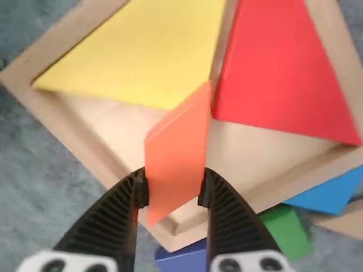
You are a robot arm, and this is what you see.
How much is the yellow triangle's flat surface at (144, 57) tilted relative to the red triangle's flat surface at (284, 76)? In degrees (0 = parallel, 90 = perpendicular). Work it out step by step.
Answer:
Normal (right, down, forward): (-0.02, 0.41, -0.91)
Other normal: (-0.01, 0.44, -0.90)
Result: 2°
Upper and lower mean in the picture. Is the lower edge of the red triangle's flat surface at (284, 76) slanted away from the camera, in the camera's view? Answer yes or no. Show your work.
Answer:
Normal (right, down, forward): (-0.01, 0.44, -0.90)
Result: yes
